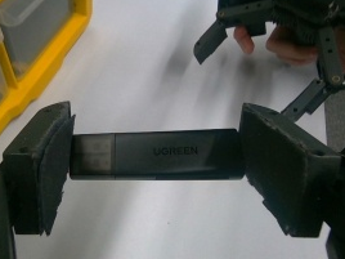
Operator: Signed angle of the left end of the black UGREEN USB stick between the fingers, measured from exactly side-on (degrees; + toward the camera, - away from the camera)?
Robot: 4
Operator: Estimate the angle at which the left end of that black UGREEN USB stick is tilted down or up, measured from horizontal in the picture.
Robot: 1° down
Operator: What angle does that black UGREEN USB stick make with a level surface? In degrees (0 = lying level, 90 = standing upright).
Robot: 7°
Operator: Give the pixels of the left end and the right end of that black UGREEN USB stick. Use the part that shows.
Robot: (70, 157) and (243, 156)
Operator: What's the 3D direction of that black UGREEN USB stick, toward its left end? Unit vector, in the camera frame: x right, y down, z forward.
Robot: x=-0.99, y=0.02, z=-0.13
